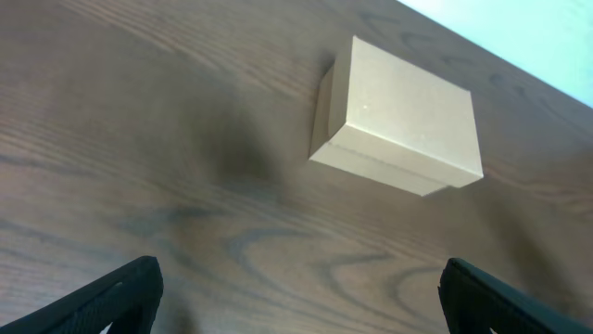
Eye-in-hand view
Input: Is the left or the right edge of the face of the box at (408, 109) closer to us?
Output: Left.
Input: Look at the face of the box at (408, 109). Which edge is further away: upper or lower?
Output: Upper.
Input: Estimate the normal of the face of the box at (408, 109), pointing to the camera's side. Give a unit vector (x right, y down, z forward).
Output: x=0.35, y=-0.34, z=-0.87
